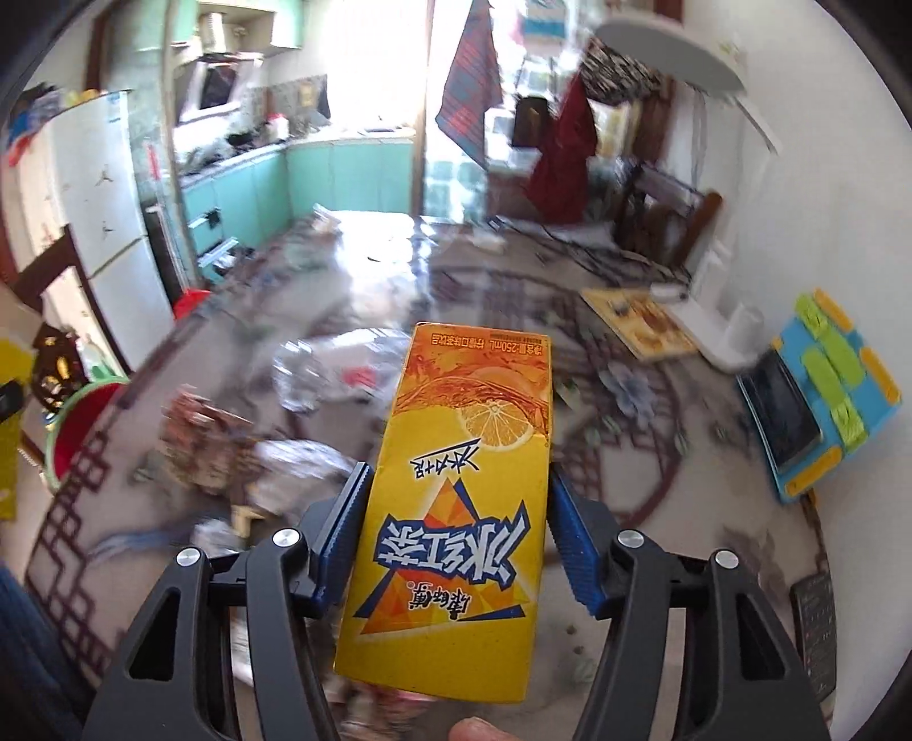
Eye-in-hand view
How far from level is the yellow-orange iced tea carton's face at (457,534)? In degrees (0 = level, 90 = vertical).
9°
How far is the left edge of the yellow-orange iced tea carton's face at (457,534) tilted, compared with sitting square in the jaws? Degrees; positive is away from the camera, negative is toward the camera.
1
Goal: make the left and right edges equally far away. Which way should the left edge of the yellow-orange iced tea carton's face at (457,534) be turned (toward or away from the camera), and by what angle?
turn it 1° toward the camera
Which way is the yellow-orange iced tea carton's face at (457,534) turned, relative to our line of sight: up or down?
up
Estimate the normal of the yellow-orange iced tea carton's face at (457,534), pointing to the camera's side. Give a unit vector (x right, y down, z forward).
(-0.02, -0.64, -0.77)
